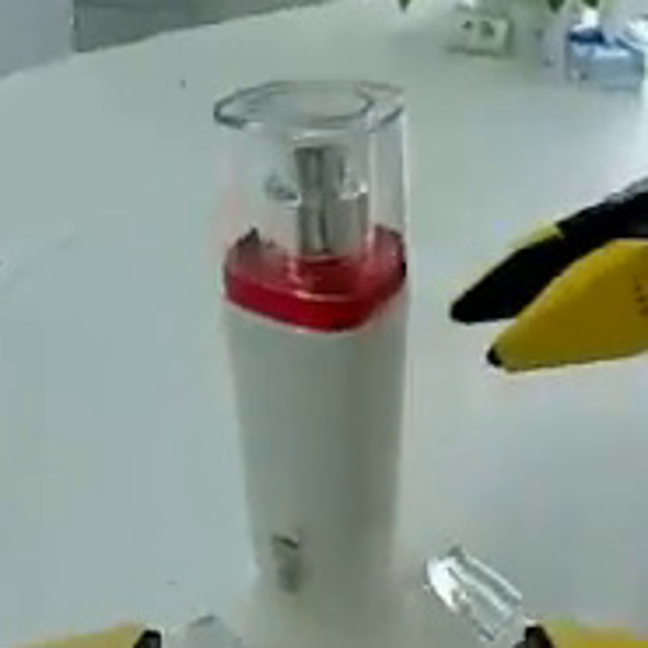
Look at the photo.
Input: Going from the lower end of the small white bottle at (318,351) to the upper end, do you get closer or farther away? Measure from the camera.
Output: closer
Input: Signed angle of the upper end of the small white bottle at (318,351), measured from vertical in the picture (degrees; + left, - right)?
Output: 2
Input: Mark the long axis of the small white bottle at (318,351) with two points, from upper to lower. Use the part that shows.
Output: (310,81) and (328,621)
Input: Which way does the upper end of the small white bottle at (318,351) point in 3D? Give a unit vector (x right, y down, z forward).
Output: [-0.03, -0.89, -0.46]
